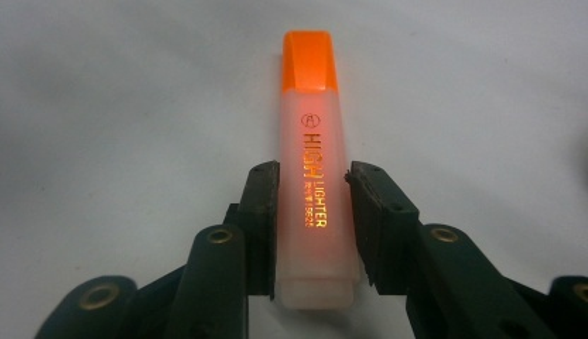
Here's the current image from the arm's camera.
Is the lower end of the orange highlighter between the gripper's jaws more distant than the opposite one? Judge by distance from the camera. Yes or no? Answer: No
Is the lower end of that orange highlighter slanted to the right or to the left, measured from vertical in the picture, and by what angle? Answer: Right by 2°
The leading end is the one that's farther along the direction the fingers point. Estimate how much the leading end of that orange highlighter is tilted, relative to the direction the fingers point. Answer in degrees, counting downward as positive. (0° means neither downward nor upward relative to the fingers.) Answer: -41
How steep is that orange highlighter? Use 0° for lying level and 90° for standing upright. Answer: 1°
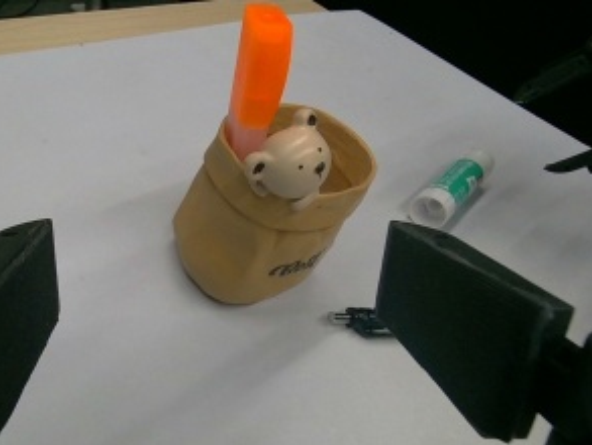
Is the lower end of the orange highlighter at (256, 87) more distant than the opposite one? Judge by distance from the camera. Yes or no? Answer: Yes
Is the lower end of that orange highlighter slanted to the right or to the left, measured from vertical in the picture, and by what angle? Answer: Left by 13°
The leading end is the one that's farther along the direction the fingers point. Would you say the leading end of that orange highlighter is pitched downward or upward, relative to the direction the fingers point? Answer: Down
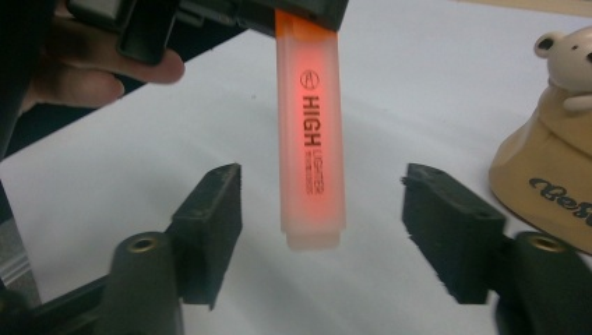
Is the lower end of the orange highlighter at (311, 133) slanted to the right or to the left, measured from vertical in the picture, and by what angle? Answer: Right by 4°
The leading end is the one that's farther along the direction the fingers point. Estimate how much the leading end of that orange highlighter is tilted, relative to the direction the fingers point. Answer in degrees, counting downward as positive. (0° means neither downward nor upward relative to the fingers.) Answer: -70
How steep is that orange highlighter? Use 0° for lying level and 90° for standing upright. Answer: 41°
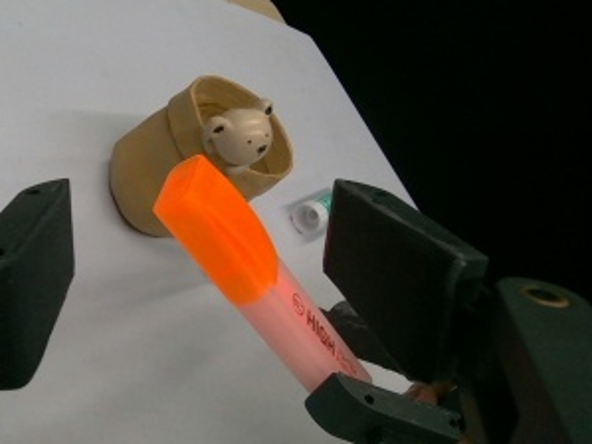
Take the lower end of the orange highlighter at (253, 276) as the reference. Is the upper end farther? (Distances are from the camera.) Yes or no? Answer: No
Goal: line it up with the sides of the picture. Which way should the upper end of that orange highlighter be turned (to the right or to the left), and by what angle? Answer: Turn it right by 38°
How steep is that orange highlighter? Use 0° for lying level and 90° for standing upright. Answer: 15°
